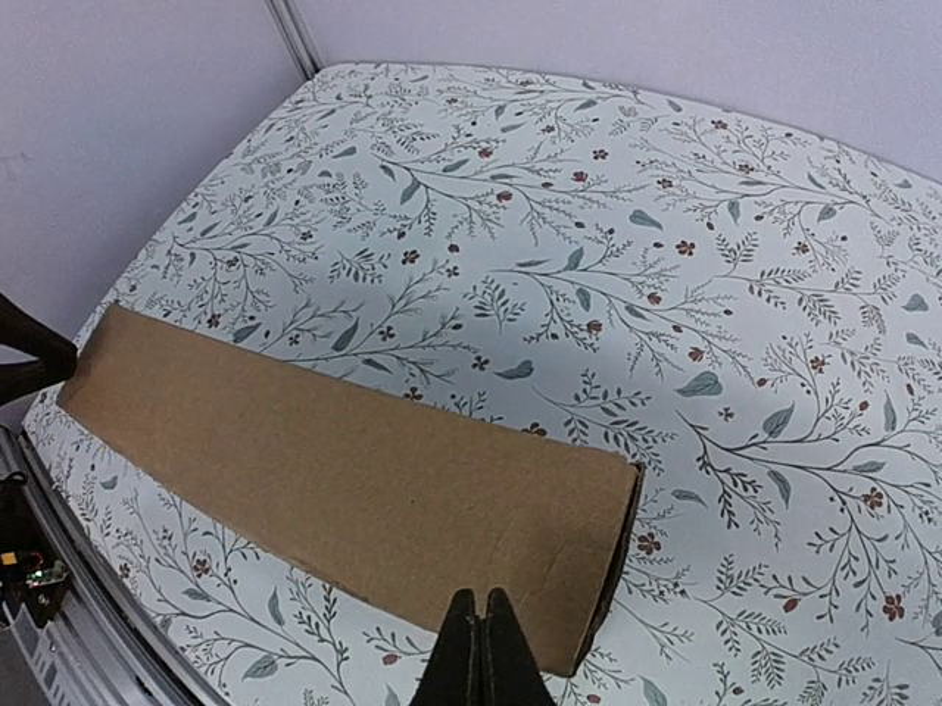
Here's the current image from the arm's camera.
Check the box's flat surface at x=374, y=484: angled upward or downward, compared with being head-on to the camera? Up
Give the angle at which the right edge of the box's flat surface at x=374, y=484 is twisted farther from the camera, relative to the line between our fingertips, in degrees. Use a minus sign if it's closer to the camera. -10
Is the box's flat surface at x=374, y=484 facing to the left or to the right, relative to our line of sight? Left
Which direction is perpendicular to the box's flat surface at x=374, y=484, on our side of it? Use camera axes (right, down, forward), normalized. [-0.19, -0.53, -0.83]
